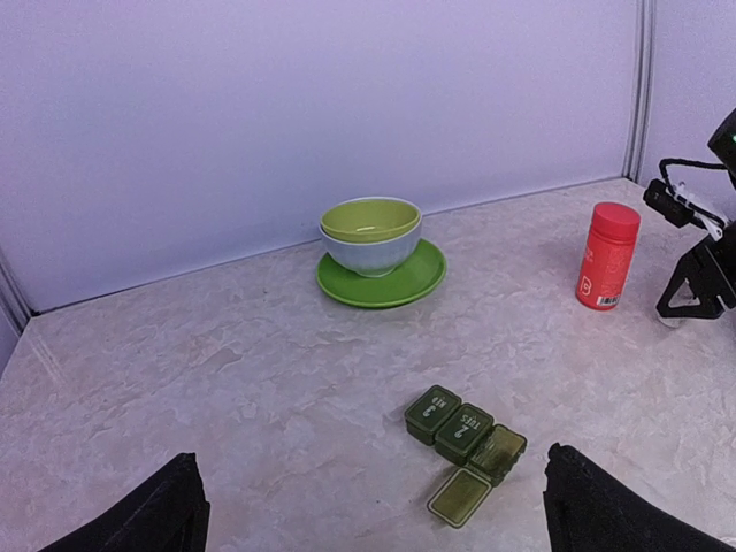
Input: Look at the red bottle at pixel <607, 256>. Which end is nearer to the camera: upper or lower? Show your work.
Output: Ends: upper <617, 203>; lower <594, 308>
Axis, lower to upper (right, down, forward): [-0.09, -0.85, -0.52]
Result: The upper end.
